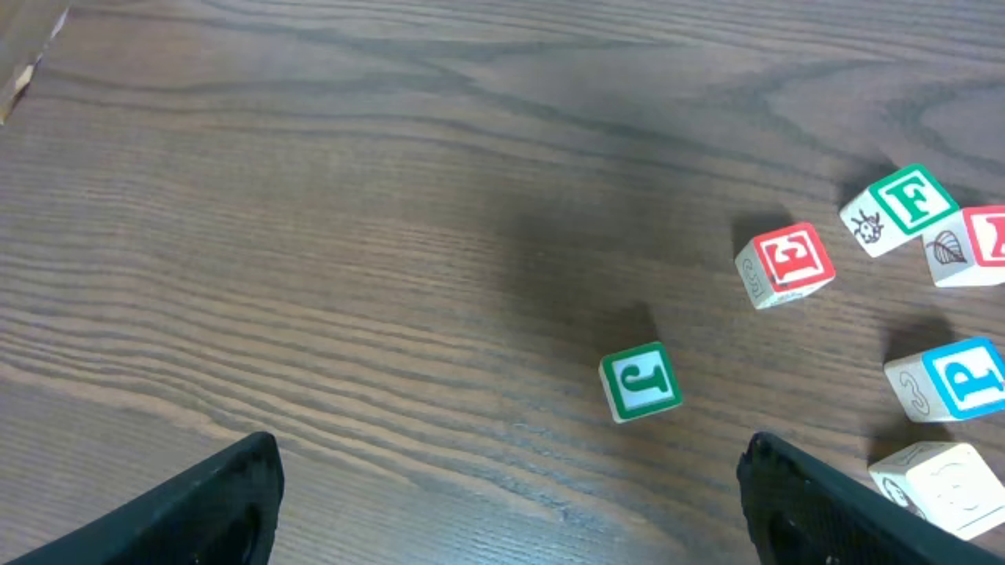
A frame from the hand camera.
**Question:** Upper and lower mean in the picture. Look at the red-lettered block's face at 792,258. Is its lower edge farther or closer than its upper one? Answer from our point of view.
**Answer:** Closer.

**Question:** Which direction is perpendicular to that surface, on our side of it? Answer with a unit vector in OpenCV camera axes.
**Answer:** x=-0.16, y=-0.30, z=-0.94

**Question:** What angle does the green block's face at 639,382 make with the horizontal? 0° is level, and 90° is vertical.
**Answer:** 0°.

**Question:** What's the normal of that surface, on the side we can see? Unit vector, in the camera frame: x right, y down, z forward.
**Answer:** x=-0.14, y=-0.30, z=-0.94

